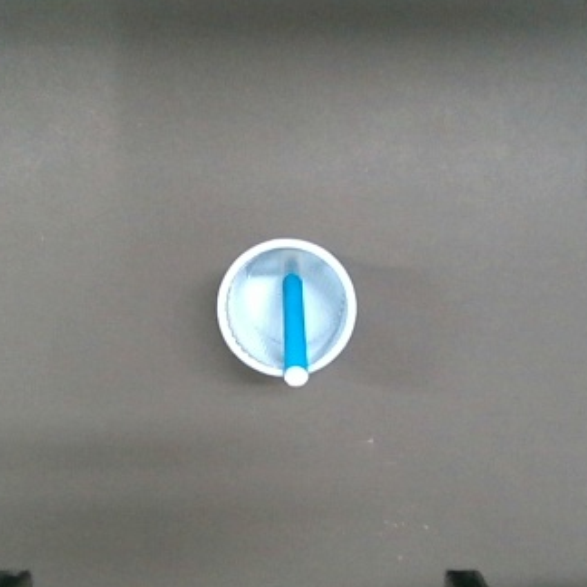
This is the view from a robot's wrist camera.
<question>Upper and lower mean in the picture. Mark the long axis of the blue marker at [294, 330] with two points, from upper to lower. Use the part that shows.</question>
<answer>[291, 274] and [298, 386]</answer>
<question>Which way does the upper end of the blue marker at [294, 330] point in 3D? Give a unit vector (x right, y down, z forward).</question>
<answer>[-0.04, -0.68, 0.74]</answer>
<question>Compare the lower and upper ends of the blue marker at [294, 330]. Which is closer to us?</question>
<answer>Lower.</answer>
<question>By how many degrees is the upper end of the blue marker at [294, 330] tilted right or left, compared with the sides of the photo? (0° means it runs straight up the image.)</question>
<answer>3° left.</answer>
